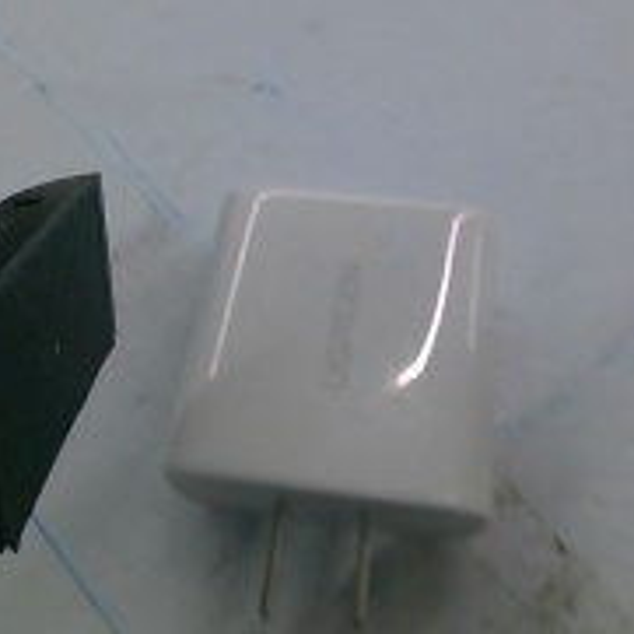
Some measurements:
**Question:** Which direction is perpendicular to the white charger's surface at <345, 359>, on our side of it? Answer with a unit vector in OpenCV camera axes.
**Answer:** [-0.02, -0.43, -0.90]

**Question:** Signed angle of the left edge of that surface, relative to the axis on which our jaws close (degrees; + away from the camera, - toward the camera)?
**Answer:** 2

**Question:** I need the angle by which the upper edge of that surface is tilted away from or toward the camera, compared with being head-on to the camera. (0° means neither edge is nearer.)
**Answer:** away by 22°

